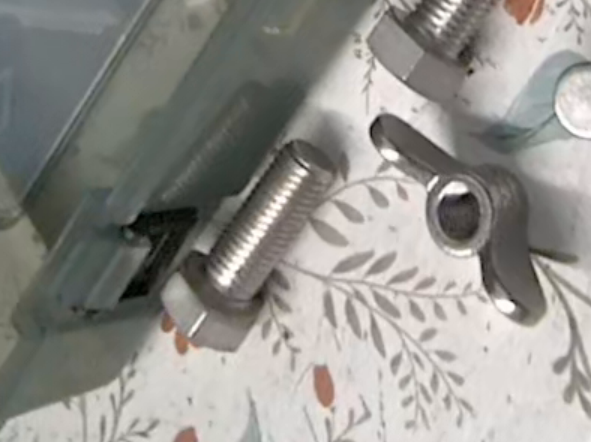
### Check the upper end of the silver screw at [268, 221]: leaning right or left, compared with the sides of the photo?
right

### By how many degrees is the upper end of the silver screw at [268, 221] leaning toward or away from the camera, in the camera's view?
toward by 19°

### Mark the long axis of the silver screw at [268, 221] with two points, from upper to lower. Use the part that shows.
[318, 144] and [215, 302]

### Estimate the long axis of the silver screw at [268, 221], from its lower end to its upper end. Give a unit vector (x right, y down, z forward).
(0.54, -0.78, -0.32)

